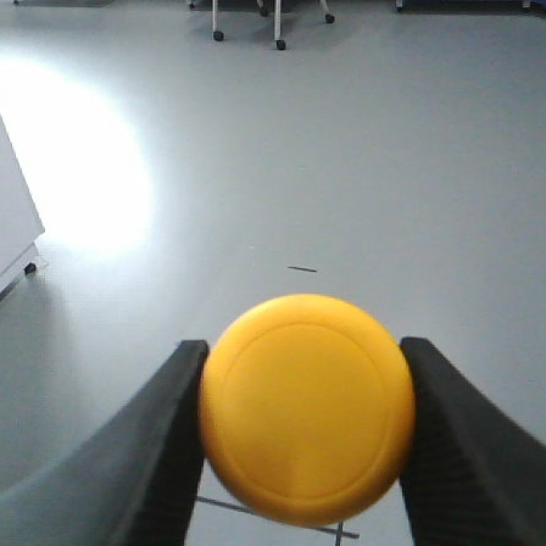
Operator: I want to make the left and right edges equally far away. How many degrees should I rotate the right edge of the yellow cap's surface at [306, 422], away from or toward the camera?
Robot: 0°
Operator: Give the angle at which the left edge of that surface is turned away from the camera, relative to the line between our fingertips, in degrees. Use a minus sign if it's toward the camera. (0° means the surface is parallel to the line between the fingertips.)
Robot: 2
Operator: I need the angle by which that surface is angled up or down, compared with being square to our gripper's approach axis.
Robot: 35° up
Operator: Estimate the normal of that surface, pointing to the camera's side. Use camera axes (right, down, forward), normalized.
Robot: x=-0.05, y=-0.18, z=-0.98
